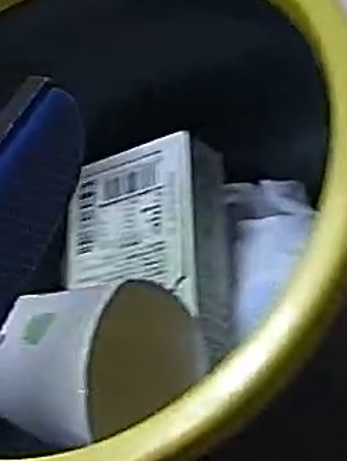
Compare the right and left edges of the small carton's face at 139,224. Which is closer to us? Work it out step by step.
Normal (right, down, forward): (-0.61, -0.33, -0.72)
Result: the right edge
